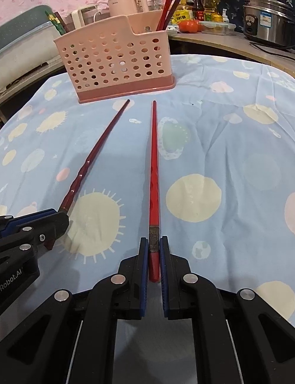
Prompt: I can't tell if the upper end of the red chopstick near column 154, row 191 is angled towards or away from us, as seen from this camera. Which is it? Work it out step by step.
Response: Ends: upper column 154, row 100; lower column 154, row 282
Axis, lower to upper (right, down, forward): x=0.02, y=-0.79, z=0.61
Result: Away from us.

